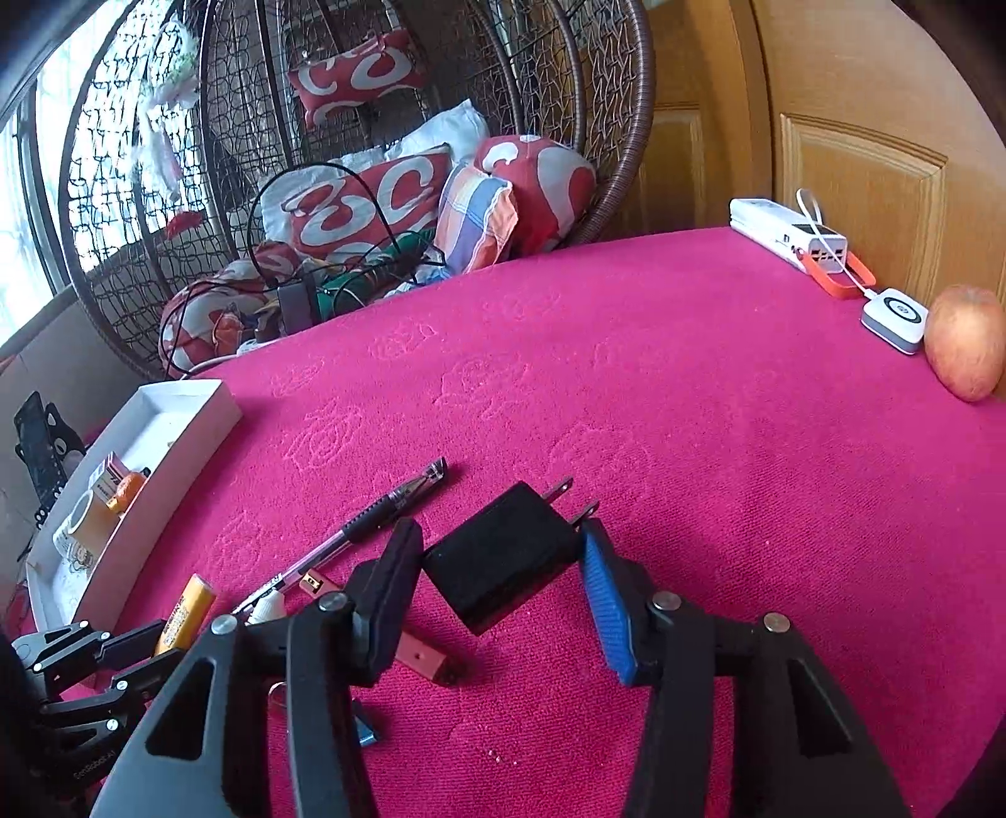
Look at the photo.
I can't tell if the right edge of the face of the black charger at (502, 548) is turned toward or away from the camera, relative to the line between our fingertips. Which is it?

Toward the camera.

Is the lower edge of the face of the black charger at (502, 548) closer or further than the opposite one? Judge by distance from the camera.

Closer.

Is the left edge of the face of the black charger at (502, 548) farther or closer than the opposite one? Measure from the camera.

Farther.

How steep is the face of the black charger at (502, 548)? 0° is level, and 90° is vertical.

4°.

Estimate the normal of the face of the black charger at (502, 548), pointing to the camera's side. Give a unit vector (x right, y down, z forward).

(-0.19, -0.69, -0.70)

